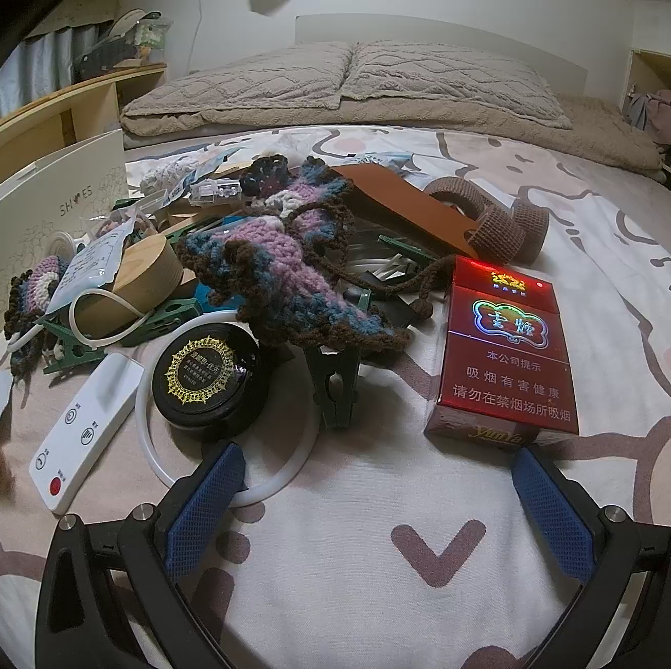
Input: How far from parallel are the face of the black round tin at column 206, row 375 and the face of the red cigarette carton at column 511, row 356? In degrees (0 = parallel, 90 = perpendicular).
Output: 2 degrees
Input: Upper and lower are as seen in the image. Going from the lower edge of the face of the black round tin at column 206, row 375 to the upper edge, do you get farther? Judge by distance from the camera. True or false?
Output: true
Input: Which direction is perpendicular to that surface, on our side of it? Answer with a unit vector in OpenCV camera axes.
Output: x=-0.05, y=-0.65, z=-0.75
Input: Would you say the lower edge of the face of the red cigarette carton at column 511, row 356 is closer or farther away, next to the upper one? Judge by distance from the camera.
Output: closer
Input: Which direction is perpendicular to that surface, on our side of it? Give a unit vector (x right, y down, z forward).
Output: x=-0.02, y=-0.66, z=-0.75
